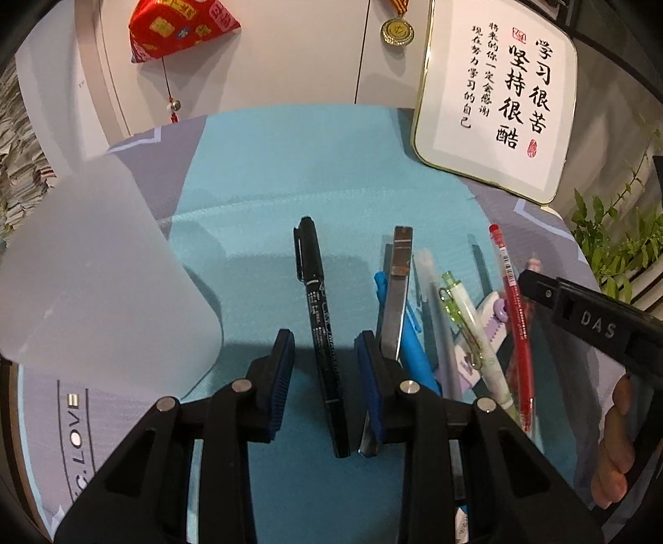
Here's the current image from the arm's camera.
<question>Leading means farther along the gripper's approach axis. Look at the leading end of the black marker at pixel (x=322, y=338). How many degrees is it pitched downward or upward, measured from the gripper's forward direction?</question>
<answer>46 deg up.</answer>
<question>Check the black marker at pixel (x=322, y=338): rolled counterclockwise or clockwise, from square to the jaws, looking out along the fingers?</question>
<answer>CCW.</answer>
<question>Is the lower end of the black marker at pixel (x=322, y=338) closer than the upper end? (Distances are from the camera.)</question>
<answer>Yep.</answer>
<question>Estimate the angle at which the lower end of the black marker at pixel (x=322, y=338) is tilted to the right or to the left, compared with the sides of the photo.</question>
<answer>9 deg right.</answer>
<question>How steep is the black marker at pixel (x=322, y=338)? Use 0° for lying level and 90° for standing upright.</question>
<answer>2 deg.</answer>
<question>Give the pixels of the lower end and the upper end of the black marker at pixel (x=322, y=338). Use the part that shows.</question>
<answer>(x=343, y=457) and (x=304, y=217)</answer>
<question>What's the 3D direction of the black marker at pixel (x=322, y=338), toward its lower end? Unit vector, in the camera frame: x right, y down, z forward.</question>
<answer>[0.17, 0.87, -0.47]</answer>
